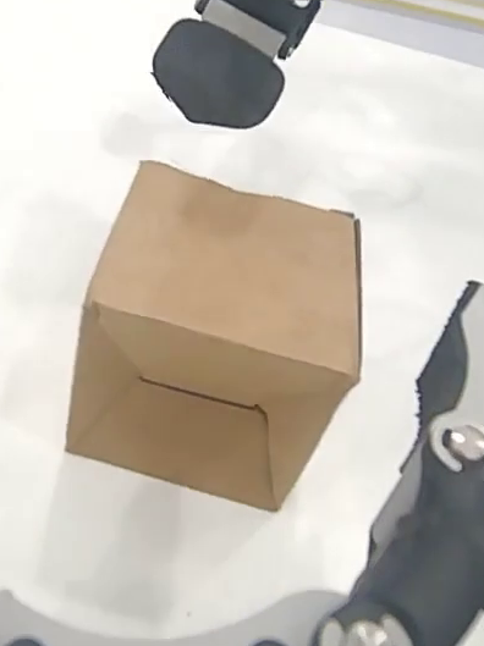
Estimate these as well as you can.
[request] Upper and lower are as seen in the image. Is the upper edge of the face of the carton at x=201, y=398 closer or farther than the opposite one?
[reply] Closer
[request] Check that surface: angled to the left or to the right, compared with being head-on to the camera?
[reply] To the left
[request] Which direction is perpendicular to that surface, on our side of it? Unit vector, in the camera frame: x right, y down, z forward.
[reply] x=-0.10, y=0.70, z=-0.71
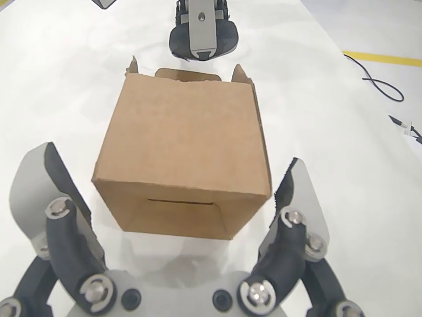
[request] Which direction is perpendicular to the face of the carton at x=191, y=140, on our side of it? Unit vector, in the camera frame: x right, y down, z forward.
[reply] x=0.14, y=-0.58, z=-0.80
